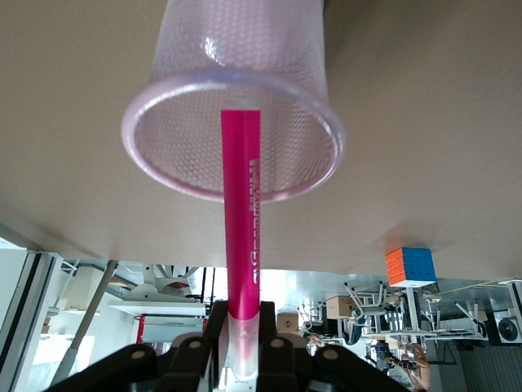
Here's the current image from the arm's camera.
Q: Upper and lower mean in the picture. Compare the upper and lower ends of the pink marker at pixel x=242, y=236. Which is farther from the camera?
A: lower
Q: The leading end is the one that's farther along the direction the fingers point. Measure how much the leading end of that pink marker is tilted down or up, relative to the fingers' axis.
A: down by 74 degrees
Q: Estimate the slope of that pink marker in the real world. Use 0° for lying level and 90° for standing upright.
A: 44 degrees
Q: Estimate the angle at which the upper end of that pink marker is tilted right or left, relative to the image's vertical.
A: left by 1 degree
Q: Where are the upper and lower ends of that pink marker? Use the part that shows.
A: x=241, y=106 and x=244, y=379
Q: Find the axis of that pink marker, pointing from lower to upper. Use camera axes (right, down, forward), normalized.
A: (0.01, -0.93, -0.35)
